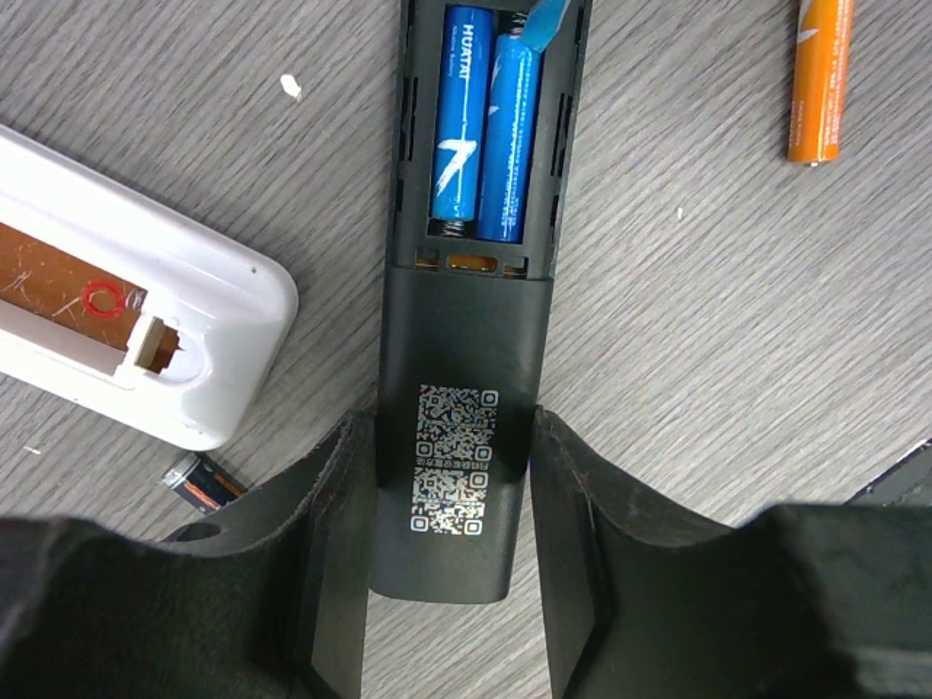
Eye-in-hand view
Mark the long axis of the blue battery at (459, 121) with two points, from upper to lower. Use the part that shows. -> (471, 8) and (449, 221)
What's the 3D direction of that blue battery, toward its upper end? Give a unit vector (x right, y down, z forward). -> [0.11, -0.97, -0.22]
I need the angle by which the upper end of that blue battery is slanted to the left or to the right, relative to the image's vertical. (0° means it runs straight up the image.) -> to the right by 6 deg
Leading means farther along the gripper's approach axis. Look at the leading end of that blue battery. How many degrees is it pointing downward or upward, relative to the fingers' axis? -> upward by 53 deg
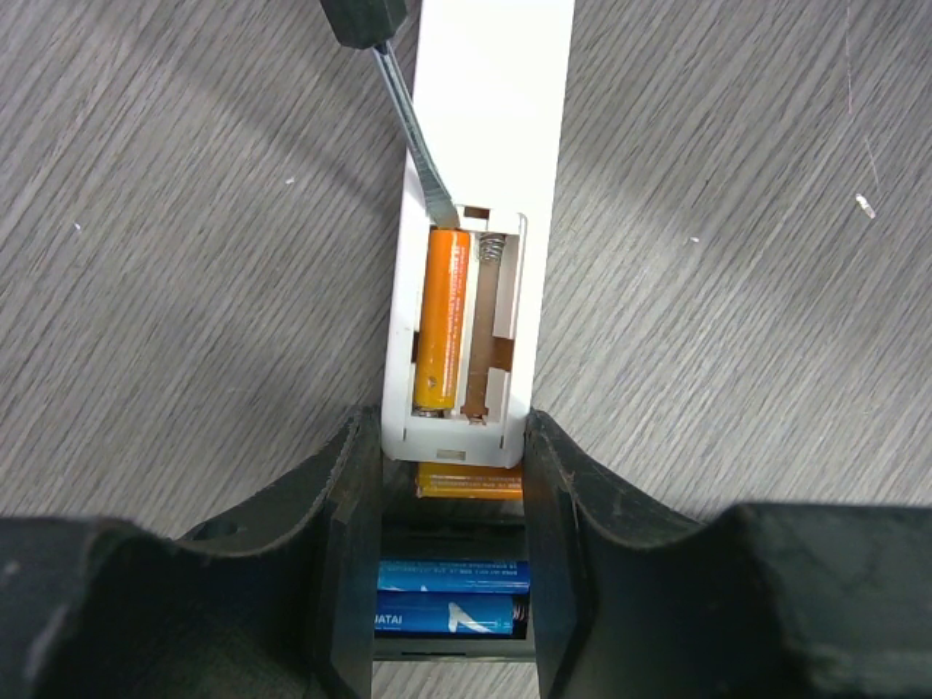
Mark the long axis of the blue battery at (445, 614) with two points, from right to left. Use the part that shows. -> (514, 615) and (375, 612)
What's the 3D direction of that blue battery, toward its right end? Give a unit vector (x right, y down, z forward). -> [0.99, 0.09, 0.15]
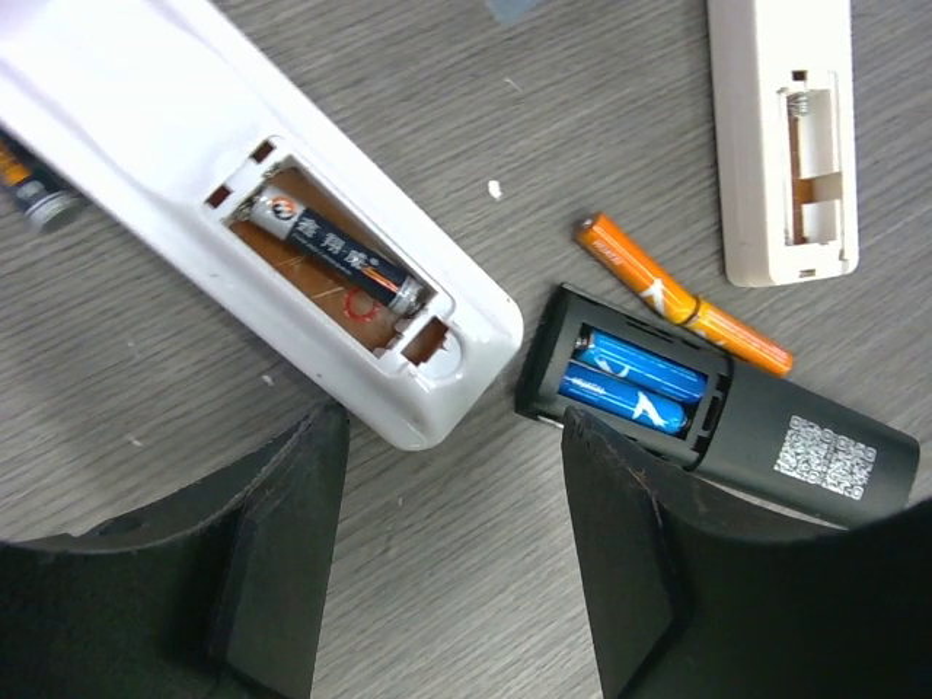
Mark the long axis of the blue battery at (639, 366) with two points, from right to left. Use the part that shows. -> (703, 395) and (579, 339)
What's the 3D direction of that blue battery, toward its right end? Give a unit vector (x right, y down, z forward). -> [0.89, 0.37, 0.27]
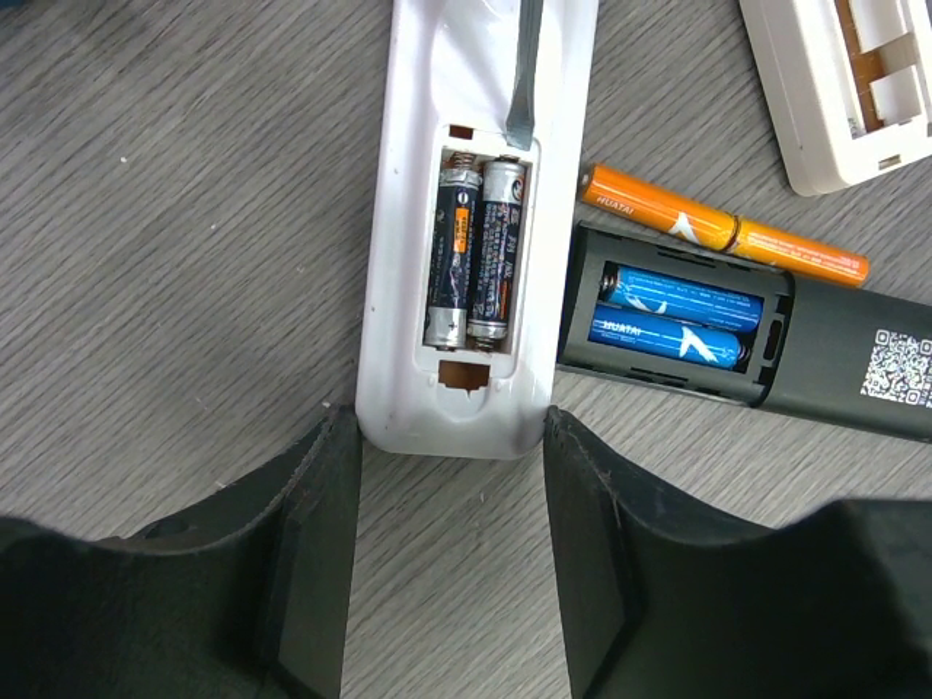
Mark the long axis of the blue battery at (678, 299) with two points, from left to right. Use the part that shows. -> (602, 279) and (760, 320)
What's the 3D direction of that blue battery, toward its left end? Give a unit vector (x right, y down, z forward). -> [-0.97, -0.22, -0.13]
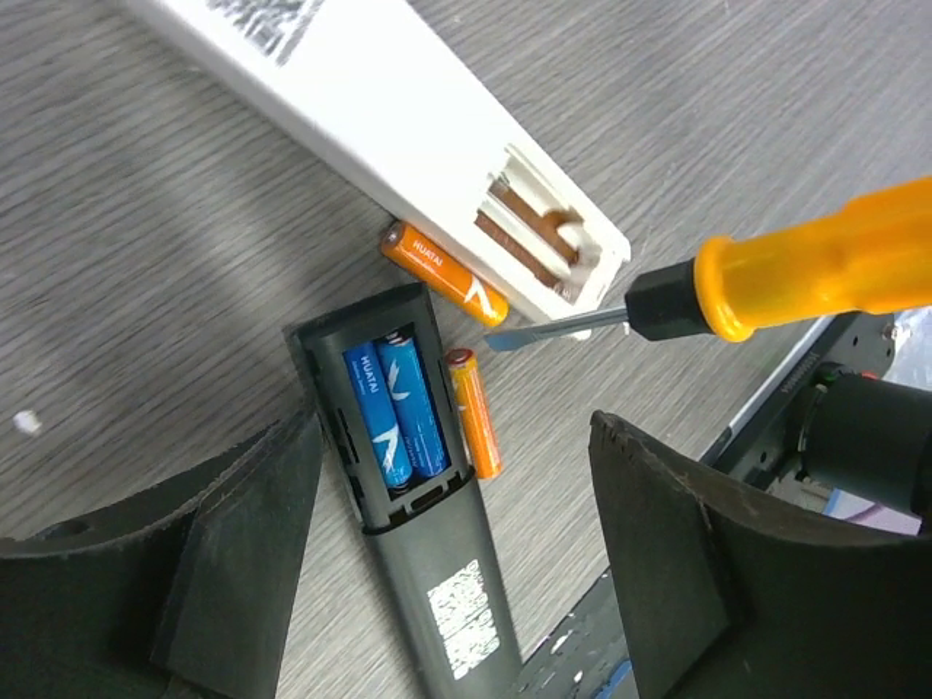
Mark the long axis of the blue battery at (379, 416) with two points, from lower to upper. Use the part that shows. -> (401, 487) and (357, 345)
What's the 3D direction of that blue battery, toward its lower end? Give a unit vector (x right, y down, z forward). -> [0.21, 0.90, 0.38]
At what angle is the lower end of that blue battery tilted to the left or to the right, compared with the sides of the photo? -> to the right by 17 deg
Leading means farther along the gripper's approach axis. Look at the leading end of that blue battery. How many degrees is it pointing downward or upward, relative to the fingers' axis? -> upward by 63 deg
